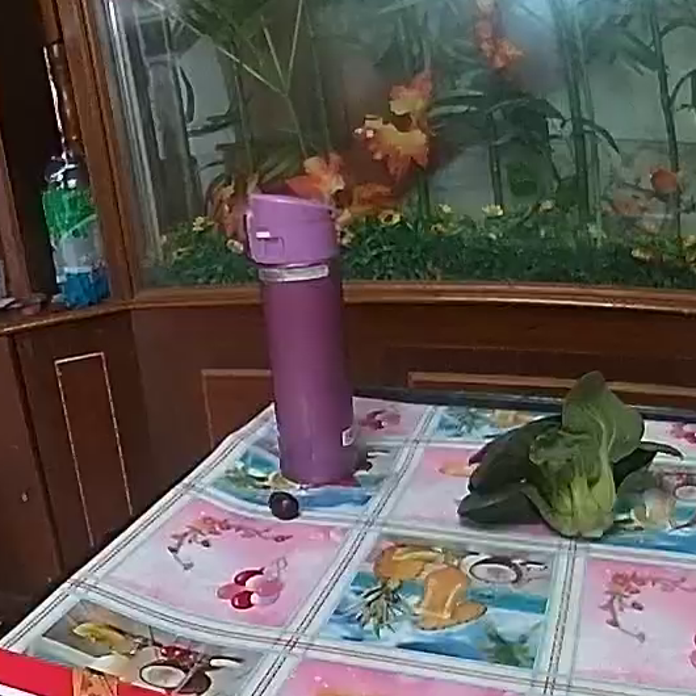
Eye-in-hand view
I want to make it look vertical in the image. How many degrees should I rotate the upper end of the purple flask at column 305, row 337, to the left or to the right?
turn it right by 5°

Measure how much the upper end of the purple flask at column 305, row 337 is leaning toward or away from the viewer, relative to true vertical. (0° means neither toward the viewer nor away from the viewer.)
away by 1°

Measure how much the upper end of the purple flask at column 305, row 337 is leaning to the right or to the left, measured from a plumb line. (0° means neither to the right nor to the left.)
left by 2°

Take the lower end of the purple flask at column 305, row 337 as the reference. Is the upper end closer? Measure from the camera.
yes

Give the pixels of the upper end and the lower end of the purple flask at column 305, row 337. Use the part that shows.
column 289, row 189 and column 315, row 485

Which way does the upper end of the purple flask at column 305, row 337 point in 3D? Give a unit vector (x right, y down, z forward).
[-0.06, -0.96, -0.26]

